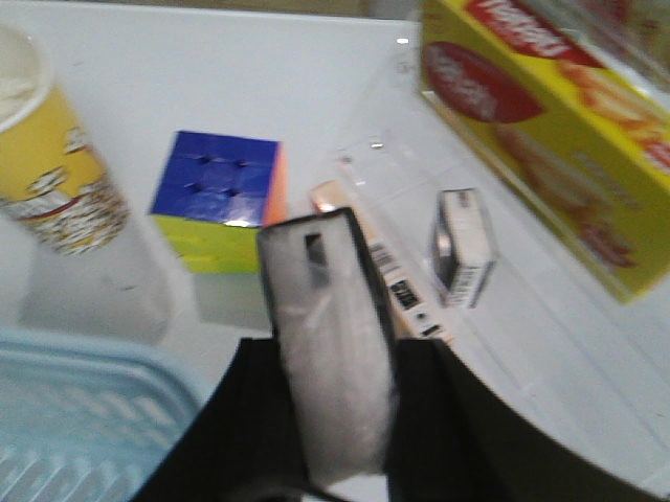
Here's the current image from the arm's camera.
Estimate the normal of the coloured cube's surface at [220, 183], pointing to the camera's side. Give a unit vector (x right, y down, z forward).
(0.02, -0.47, -0.88)

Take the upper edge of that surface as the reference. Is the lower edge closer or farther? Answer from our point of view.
Closer

